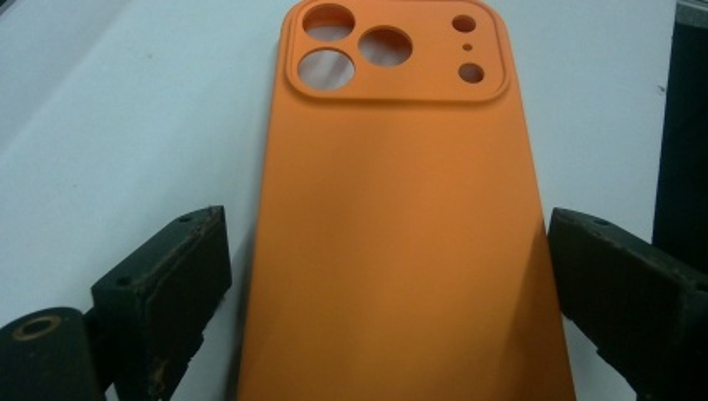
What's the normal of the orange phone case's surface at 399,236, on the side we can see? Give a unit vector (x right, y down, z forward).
[0.00, -0.34, -0.94]

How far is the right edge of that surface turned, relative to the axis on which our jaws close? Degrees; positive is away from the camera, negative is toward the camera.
0

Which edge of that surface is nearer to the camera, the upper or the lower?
Lower

